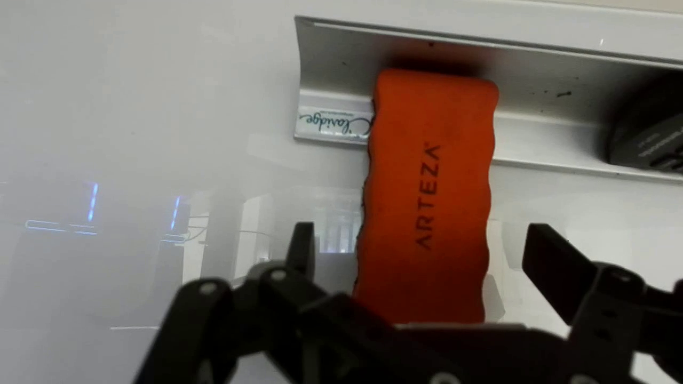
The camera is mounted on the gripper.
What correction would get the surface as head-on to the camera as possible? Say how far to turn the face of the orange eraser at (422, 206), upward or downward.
turn it down by 5°
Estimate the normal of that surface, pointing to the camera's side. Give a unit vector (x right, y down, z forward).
x=-0.01, y=-0.12, z=-0.99
